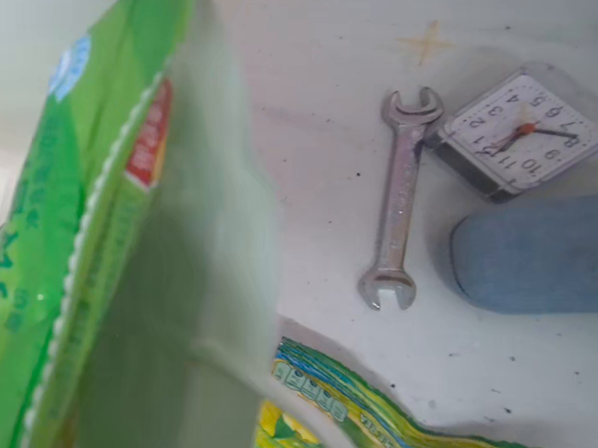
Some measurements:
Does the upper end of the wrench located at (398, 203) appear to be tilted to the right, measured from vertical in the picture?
Yes.
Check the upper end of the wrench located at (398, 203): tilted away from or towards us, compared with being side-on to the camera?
Away from us.
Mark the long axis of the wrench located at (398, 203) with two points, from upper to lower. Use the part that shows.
(415, 88) and (383, 310)
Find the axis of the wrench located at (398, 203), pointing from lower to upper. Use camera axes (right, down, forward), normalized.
x=0.12, y=-0.91, z=0.41
